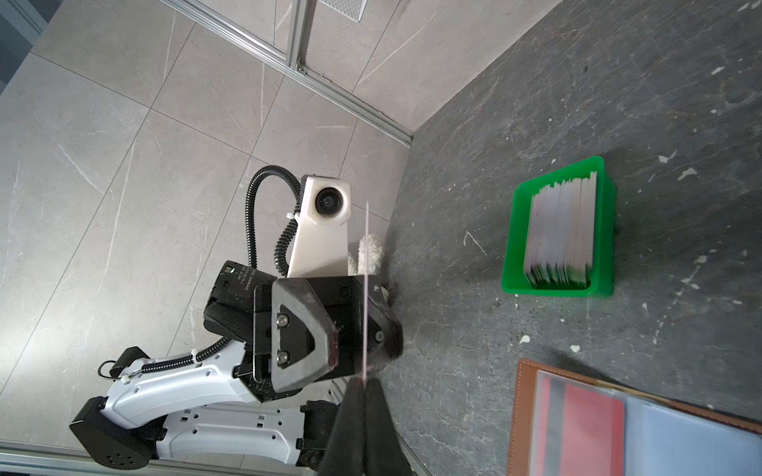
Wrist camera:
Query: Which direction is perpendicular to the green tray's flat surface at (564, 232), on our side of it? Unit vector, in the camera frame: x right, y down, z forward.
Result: [-0.85, -0.36, -0.37]
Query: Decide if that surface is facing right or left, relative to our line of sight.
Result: Left.
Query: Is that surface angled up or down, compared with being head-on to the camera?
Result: Up.
